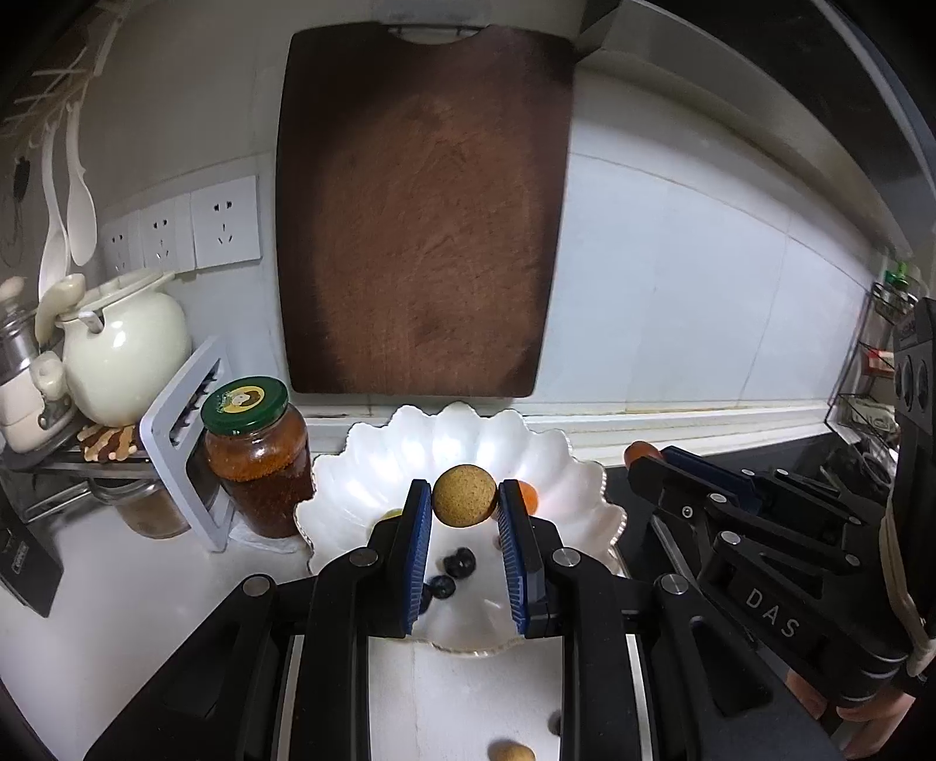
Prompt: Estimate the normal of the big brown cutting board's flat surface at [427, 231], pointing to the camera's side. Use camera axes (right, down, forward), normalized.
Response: x=0.10, y=0.48, z=-0.87

